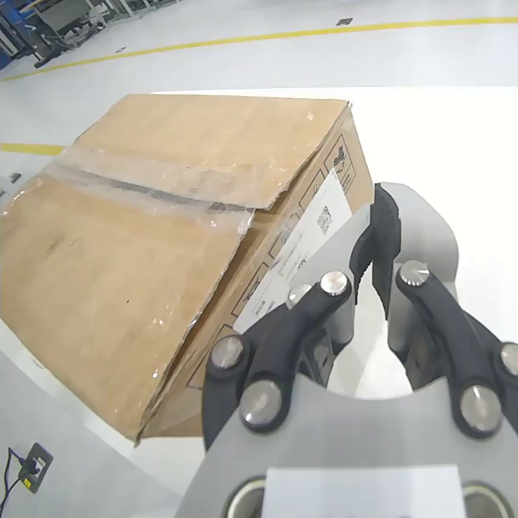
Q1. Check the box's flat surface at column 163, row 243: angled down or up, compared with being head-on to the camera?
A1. up

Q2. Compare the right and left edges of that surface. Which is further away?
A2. the left edge

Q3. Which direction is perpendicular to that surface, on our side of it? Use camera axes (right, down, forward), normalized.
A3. (-0.49, -0.43, -0.76)

